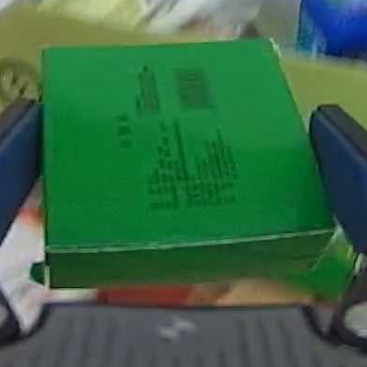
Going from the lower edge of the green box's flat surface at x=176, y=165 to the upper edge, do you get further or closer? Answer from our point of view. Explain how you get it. Normal (right, down, forward): x=0.05, y=-0.55, z=-0.83
Result: further
